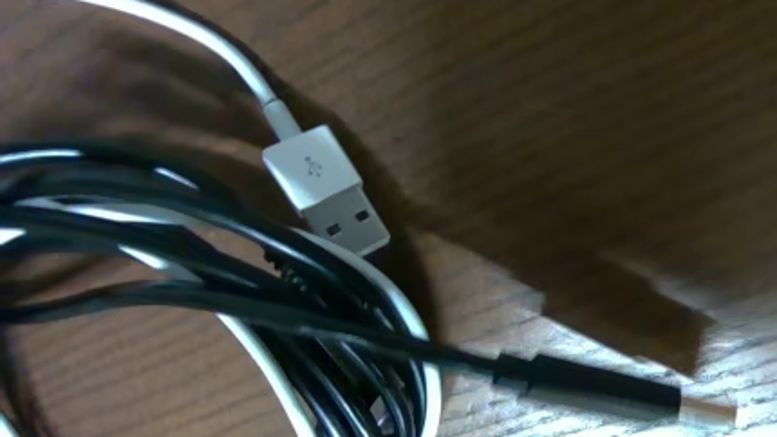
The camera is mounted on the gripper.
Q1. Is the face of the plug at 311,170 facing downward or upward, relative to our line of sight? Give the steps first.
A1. Normal (right, down, forward): [-0.04, -0.18, -0.98]
Result: Up.

